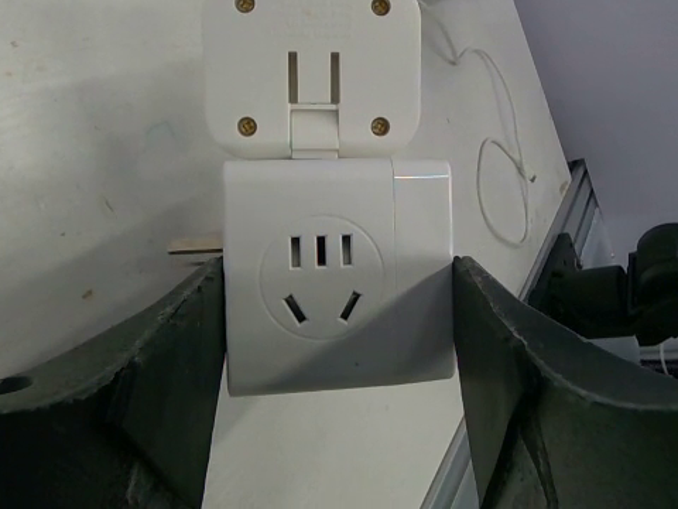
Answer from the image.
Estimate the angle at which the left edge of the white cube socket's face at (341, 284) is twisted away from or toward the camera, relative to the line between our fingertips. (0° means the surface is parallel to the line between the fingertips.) 9 degrees toward
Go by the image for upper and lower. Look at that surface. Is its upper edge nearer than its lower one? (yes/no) yes
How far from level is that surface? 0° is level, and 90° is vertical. 49 degrees
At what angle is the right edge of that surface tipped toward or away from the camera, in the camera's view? 6 degrees away
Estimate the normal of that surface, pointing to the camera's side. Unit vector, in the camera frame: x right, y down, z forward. [0.10, 0.13, -0.99]
